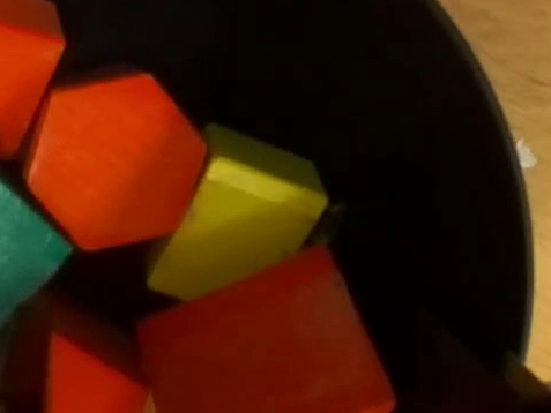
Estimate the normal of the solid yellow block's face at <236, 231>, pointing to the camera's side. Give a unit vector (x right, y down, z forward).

[0.16, 0.53, -0.83]

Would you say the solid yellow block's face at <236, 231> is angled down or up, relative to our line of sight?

Down.

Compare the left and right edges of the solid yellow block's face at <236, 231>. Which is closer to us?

The left edge.

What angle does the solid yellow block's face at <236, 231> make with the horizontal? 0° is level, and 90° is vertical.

21 degrees.

